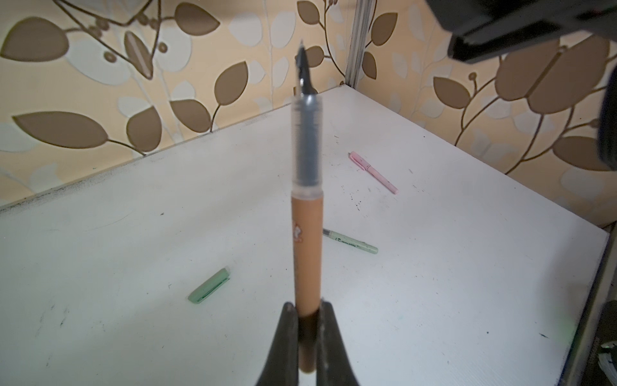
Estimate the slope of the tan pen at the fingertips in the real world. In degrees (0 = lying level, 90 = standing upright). 57°
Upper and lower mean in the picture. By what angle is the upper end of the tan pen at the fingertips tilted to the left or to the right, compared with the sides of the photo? 0°
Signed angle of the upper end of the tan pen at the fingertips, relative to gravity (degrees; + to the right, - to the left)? -4
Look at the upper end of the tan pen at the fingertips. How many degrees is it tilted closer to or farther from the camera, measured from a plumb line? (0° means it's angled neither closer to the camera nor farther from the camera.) 33° farther from the camera
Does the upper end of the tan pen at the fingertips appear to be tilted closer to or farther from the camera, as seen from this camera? Closer to the camera
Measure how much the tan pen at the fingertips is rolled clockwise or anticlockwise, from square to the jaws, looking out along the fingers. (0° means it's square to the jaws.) 0°
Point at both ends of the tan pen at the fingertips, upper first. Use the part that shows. 306,43 and 307,372
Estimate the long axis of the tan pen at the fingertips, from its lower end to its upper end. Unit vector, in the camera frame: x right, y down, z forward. [0.00, -0.96, -0.27]
